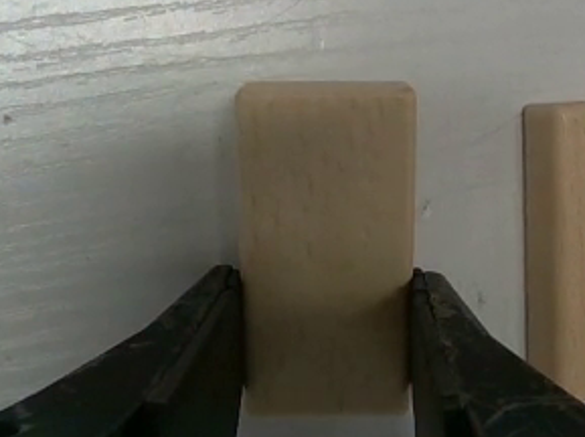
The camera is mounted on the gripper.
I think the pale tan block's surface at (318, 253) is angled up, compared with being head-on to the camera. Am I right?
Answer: No.
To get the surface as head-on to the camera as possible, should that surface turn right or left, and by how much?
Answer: Turn it 1 degree right.
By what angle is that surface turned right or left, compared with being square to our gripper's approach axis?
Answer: 3 degrees right.
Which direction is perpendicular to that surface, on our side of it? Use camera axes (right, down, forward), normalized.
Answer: x=-0.04, y=0.28, z=-0.96
